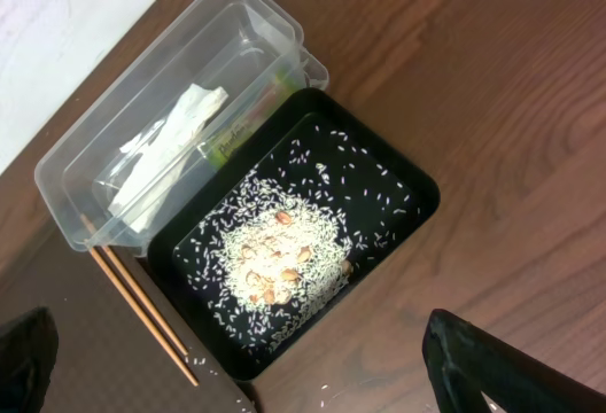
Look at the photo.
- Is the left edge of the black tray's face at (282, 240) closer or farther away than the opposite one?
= farther away
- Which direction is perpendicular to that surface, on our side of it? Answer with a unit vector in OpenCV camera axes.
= x=-0.18, y=-0.19, z=-0.96
